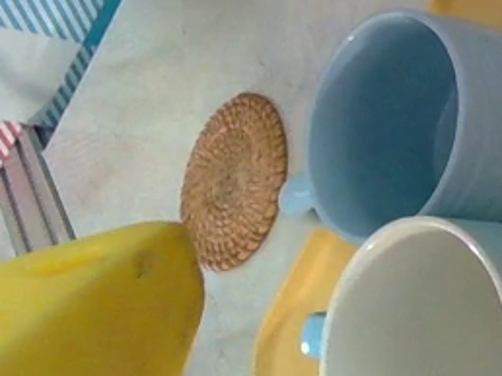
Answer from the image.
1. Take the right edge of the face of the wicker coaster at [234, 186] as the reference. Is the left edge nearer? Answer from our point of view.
No.
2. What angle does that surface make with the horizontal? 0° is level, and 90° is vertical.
1 degree.
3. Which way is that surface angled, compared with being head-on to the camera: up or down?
Up.
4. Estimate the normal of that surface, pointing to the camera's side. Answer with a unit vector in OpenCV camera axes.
(-0.83, -0.11, -0.55)
